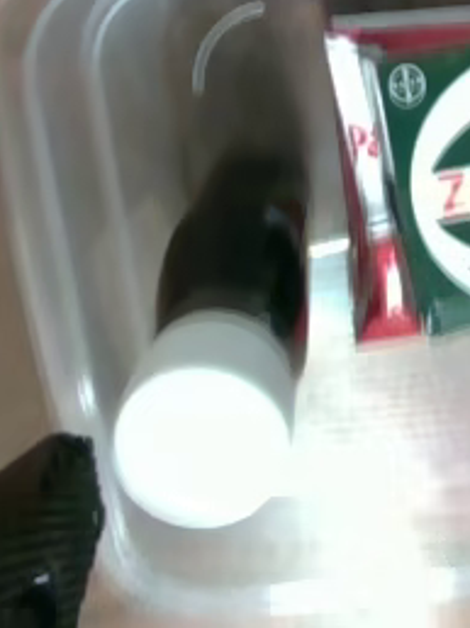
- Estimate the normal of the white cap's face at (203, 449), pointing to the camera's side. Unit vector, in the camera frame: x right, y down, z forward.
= (-0.08, 0.39, -0.92)
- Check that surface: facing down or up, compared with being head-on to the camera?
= Down
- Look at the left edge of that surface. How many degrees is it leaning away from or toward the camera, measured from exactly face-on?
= Away from the camera by 7°
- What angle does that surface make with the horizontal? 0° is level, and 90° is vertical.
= 1°
